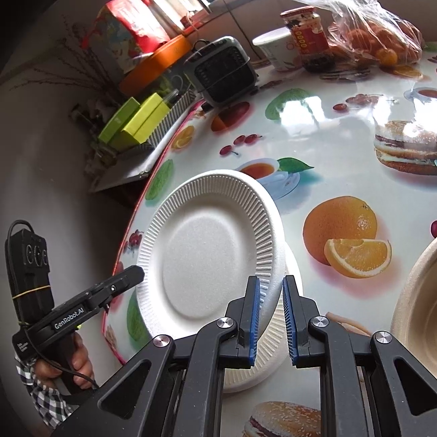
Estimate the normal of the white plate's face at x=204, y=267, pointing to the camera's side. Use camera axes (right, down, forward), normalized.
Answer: [-0.60, -0.34, -0.72]
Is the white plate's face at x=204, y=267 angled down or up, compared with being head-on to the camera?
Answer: Up
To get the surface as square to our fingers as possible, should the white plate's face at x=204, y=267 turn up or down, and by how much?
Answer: Turn it down by 34 degrees
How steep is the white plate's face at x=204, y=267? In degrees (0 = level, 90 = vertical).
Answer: 6 degrees
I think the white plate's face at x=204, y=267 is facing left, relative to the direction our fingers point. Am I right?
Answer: Yes
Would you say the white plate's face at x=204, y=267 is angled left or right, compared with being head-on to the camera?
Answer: Left
